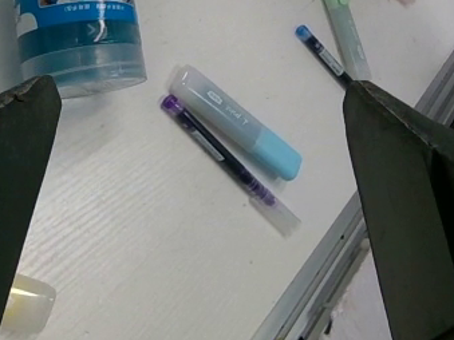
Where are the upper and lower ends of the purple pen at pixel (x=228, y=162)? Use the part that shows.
(x=166, y=97) and (x=293, y=230)
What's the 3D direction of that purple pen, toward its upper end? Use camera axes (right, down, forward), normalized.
x=-0.61, y=-0.62, z=-0.50
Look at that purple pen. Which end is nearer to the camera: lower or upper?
Upper
